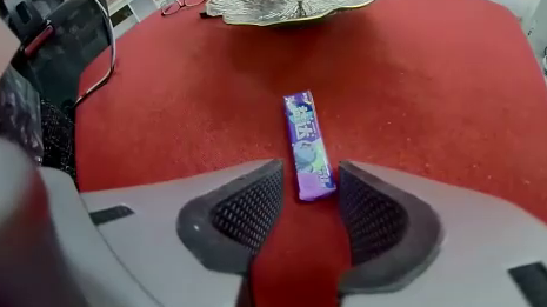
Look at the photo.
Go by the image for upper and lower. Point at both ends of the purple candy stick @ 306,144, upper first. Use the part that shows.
296,93 and 319,199

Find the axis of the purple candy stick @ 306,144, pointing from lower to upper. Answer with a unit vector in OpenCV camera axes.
(-0.10, -0.94, 0.34)

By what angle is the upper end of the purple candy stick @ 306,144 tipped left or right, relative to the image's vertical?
12 degrees left

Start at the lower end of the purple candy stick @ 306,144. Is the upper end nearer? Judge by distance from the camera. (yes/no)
no

